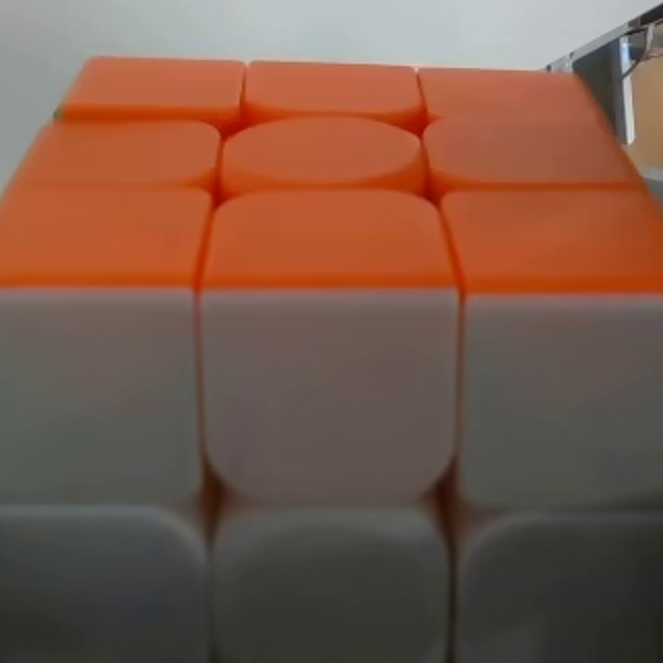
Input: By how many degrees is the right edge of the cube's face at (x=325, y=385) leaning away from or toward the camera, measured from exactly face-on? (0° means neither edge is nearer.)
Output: Away by 3°
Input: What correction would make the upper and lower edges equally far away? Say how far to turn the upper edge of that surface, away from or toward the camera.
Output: Turn it away from the camera by 31°
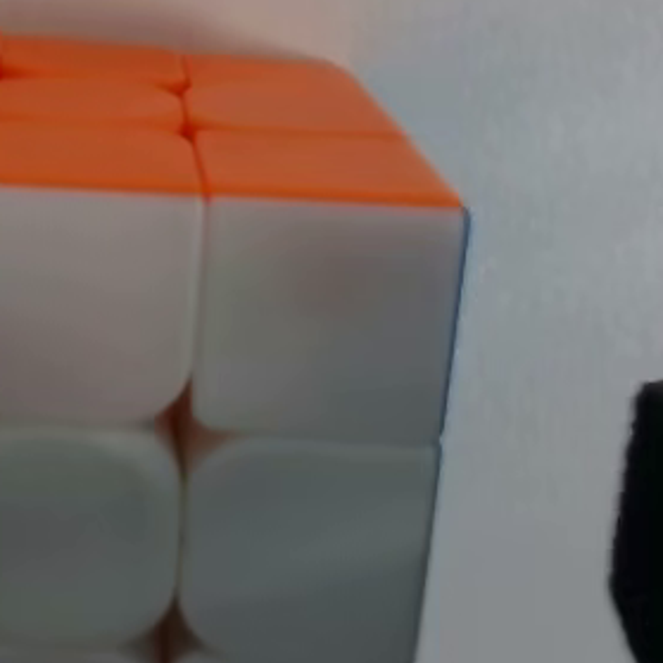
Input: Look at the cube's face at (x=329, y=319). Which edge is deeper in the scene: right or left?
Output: Right
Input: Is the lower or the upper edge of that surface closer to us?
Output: Upper
